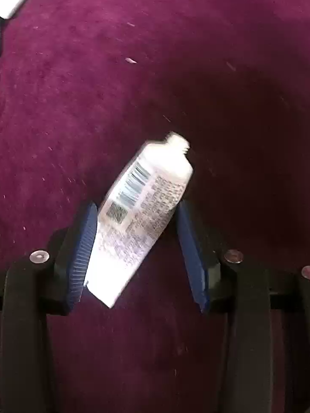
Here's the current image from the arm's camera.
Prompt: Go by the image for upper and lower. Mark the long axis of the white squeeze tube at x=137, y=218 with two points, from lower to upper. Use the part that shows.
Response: x=90, y=297 and x=181, y=136

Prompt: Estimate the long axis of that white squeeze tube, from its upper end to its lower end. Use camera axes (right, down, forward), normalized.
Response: [-0.45, 0.82, 0.35]

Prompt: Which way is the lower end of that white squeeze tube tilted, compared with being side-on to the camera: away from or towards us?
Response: away from us

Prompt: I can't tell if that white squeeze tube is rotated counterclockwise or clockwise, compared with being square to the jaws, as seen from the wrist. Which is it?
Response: clockwise

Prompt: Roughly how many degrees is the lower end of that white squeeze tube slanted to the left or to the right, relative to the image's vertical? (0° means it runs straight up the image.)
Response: to the left by 29°

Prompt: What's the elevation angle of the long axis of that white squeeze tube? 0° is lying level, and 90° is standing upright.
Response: 6°

